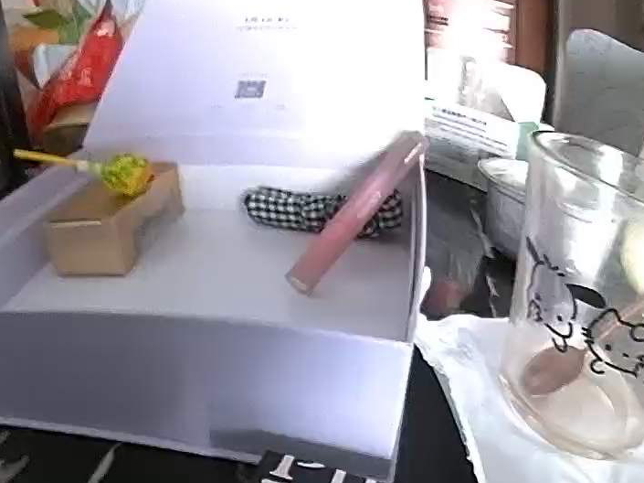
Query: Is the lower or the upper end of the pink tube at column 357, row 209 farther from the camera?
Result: The upper end.
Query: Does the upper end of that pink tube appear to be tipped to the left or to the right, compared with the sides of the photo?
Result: Right.
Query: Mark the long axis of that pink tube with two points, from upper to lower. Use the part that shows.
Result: column 420, row 133 and column 295, row 288
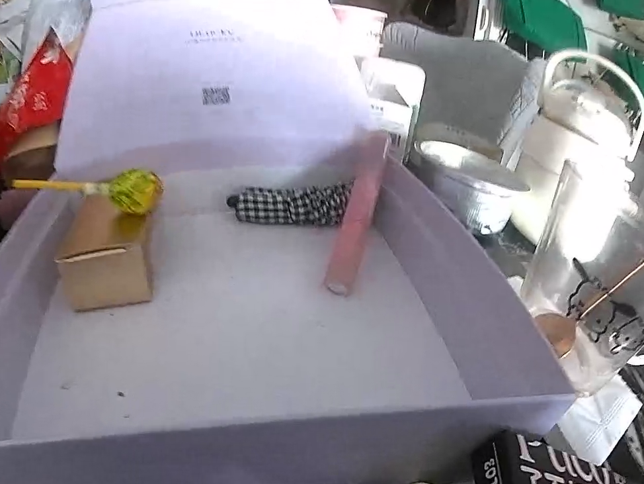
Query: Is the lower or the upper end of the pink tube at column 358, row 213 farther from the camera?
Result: The upper end.
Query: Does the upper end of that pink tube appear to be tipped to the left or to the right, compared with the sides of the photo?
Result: Right.
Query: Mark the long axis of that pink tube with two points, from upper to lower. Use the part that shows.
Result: column 379, row 132 and column 336, row 294
